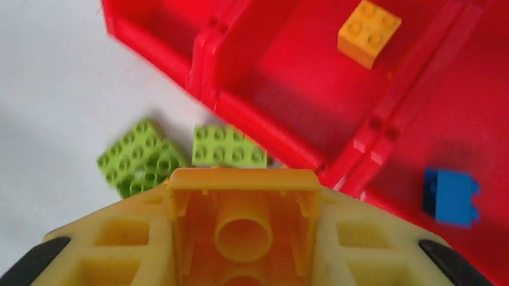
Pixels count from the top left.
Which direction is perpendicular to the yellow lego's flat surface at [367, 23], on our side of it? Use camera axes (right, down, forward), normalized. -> (-0.28, 0.00, -0.96)
